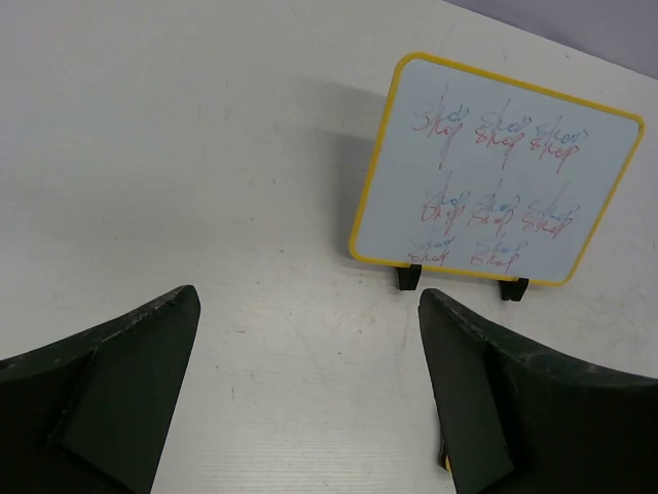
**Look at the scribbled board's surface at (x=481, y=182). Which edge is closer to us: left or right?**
the left edge

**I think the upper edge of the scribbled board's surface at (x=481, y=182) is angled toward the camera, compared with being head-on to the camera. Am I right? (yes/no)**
yes

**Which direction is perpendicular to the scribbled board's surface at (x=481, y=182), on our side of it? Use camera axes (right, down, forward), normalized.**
(0.20, 0.40, -0.90)

